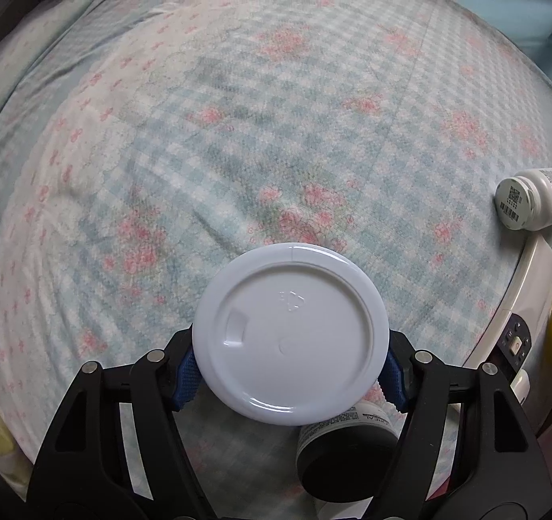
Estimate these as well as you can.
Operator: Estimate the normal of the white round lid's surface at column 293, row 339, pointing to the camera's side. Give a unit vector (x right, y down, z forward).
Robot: x=-0.05, y=-0.11, z=-0.99
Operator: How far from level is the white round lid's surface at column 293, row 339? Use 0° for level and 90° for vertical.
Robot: 1°.
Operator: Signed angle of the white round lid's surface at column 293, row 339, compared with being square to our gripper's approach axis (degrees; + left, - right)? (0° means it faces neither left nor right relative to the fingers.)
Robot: 0
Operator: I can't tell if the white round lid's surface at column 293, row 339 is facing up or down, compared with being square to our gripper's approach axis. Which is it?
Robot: Up.
